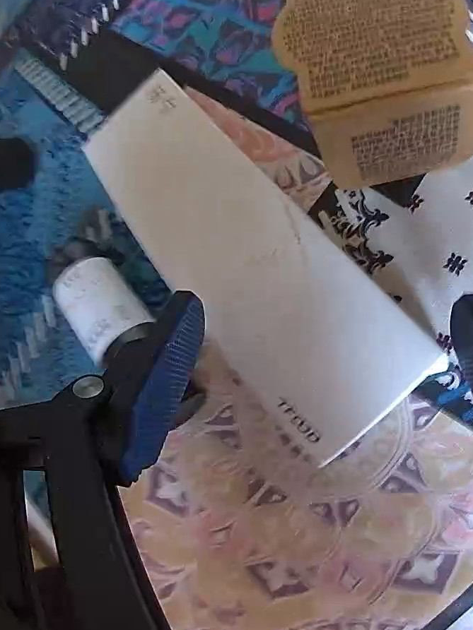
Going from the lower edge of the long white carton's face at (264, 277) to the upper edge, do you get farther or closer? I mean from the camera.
Farther.
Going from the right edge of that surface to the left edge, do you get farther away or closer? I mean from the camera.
Farther away.
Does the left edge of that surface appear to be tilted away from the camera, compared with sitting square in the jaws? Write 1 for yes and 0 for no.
1
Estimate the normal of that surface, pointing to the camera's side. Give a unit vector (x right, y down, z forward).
x=-0.38, y=-0.07, z=-0.92
